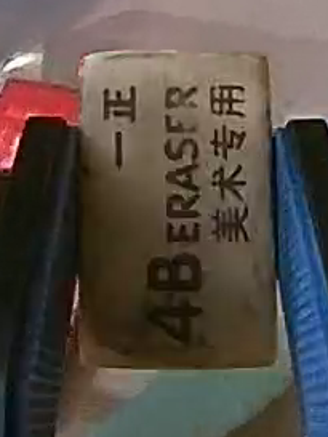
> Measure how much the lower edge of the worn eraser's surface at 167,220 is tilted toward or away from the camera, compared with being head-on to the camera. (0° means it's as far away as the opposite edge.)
2° toward
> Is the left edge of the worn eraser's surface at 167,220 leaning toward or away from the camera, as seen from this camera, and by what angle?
3° away
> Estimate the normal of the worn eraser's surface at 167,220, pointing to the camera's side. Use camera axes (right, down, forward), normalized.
(-0.05, -0.04, -1.00)
